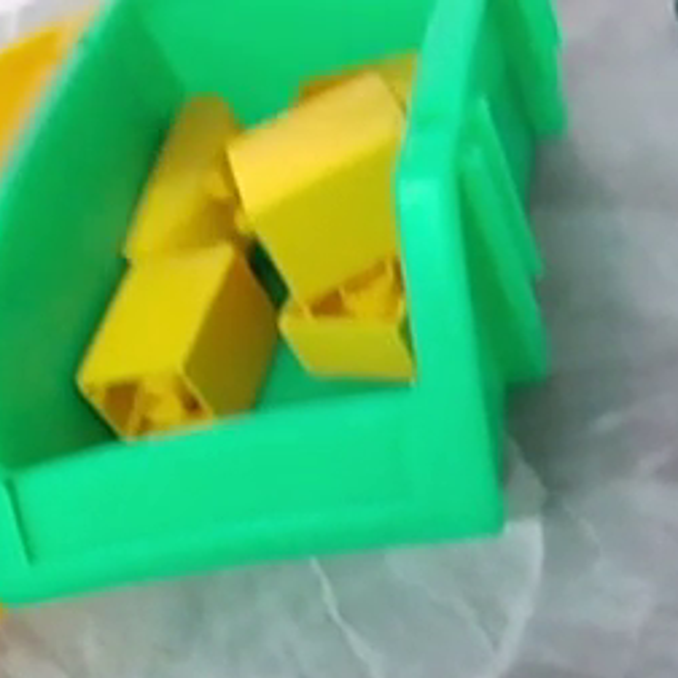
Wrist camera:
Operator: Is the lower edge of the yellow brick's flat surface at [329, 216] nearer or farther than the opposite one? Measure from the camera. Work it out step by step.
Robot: Normal (right, down, forward): x=0.24, y=0.62, z=-0.75
Result: farther
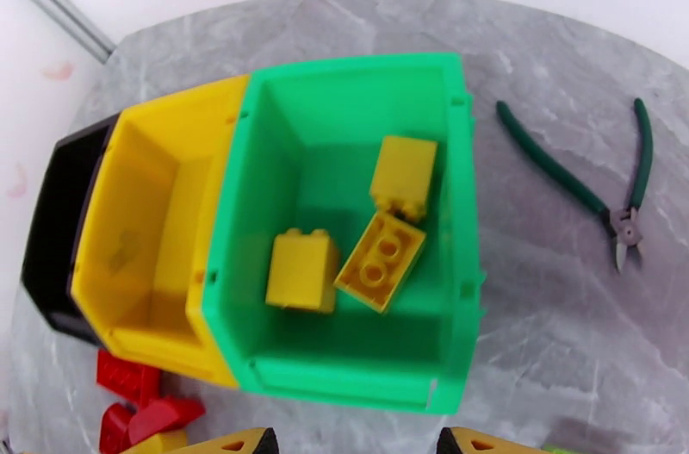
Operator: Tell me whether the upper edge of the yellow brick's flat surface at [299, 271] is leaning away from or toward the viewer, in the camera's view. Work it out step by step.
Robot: Normal (right, down, forward): x=-0.22, y=-0.32, z=-0.92
Result: away
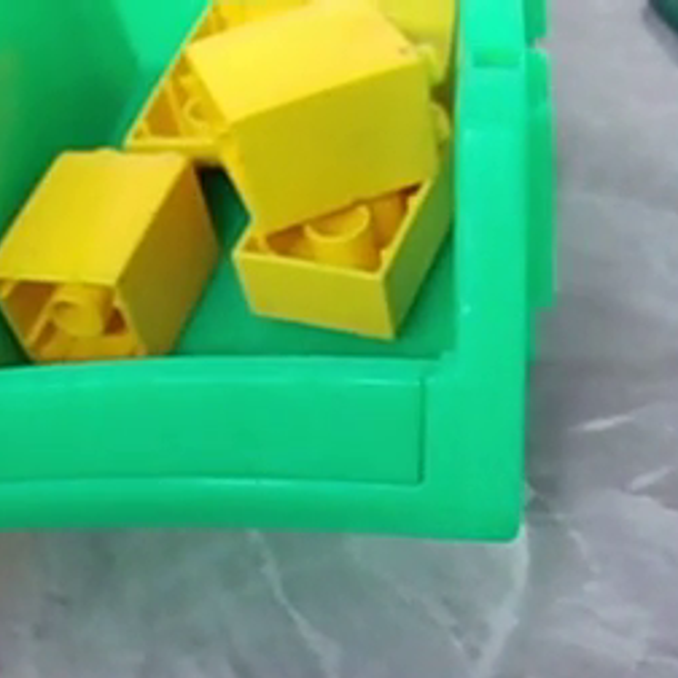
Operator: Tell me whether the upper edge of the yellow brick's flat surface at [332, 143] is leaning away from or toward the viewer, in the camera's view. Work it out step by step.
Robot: Normal (right, down, forward): x=0.30, y=0.69, z=-0.66
Result: toward
